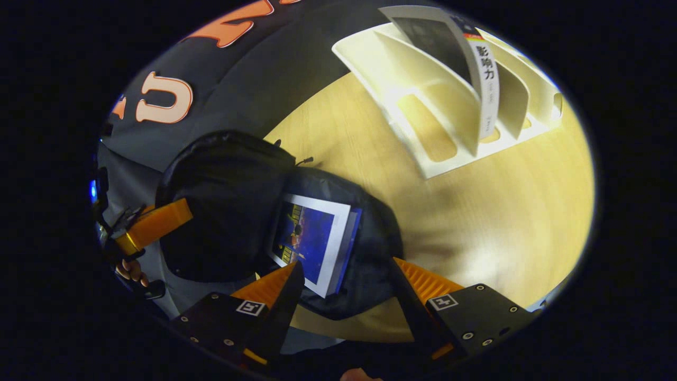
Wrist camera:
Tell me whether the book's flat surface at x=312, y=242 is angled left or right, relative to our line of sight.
left
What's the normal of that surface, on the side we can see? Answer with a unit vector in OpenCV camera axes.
x=-0.60, y=-0.22, z=-0.77
